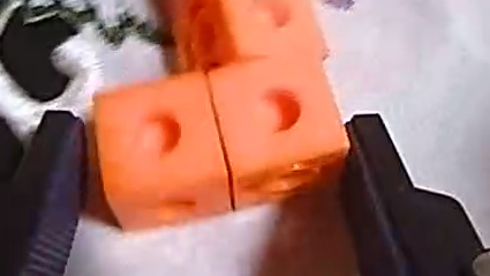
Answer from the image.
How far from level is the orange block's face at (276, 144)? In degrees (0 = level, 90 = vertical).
6 deg

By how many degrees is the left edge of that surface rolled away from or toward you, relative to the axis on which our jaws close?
3 deg toward

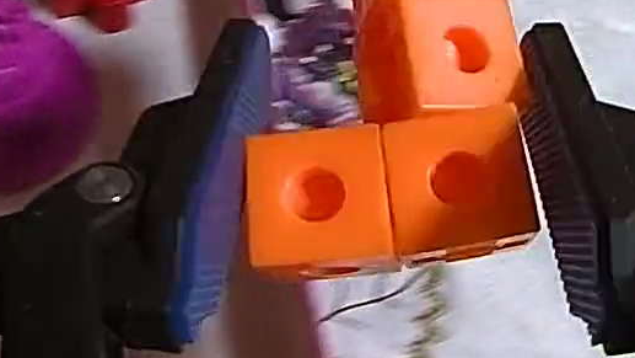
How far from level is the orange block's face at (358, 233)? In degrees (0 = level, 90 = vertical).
26 deg

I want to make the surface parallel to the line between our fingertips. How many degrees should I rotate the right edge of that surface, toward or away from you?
0 deg

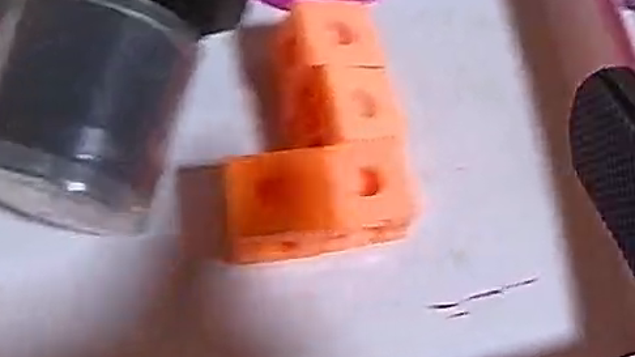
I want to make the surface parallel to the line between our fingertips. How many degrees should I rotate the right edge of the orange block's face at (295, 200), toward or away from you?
Turn it 2 deg away from me

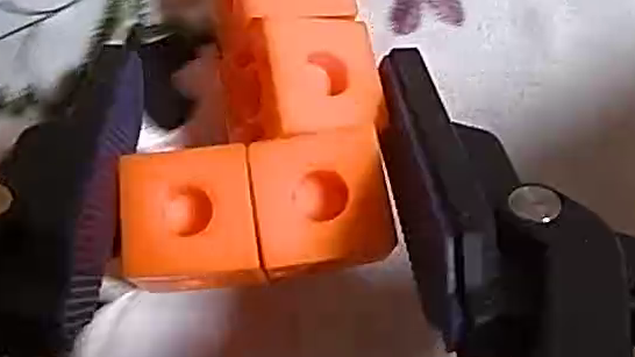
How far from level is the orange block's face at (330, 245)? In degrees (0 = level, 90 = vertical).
9 deg

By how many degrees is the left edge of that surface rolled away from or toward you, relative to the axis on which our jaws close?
7 deg toward

